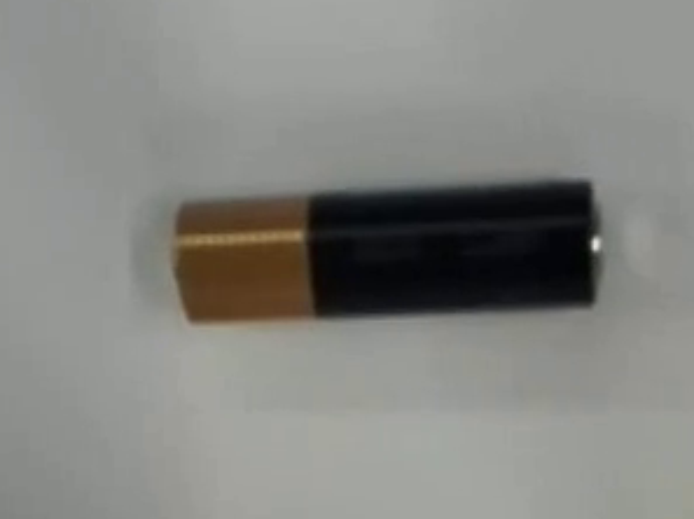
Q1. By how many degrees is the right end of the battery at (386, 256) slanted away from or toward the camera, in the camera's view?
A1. 6 degrees toward.

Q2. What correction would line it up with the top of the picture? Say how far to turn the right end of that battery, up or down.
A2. Turn it 2 degrees down.

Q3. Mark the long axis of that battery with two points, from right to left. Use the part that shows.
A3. (601, 248) and (171, 263)

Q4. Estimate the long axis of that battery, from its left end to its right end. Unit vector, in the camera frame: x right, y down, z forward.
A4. [0.99, -0.04, -0.12]

